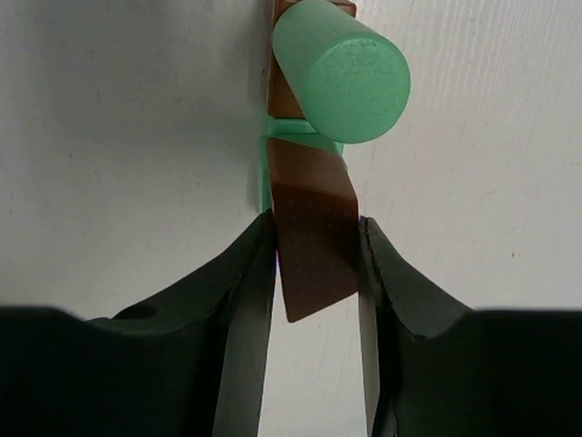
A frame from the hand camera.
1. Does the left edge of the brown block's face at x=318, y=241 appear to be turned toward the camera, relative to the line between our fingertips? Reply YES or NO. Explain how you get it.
Normal (right, down, forward): x=0.12, y=0.49, z=-0.86
Line between the fingertips: x=0.99, y=0.01, z=-0.10
Result: YES
